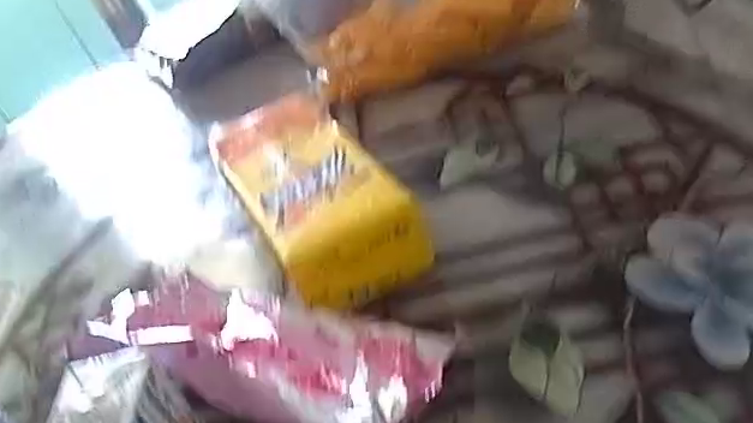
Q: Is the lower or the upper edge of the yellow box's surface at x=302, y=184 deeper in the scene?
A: the upper edge
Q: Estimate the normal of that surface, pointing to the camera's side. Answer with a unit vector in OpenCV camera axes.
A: x=-0.30, y=-0.76, z=-0.58
